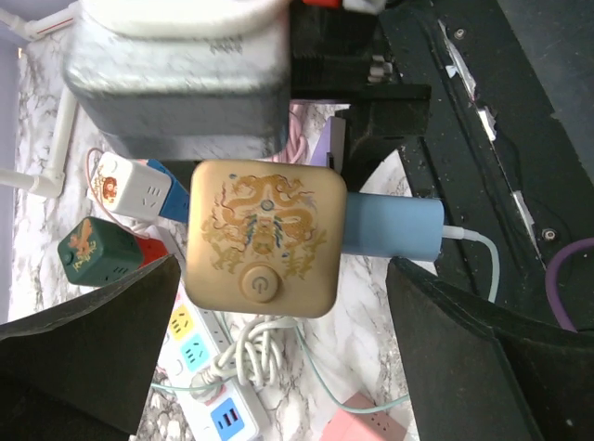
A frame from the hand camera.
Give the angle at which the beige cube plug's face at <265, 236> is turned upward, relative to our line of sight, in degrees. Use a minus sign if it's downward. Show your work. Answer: Normal (right, down, forward): [0.00, 0.04, -1.00]
Result: -5
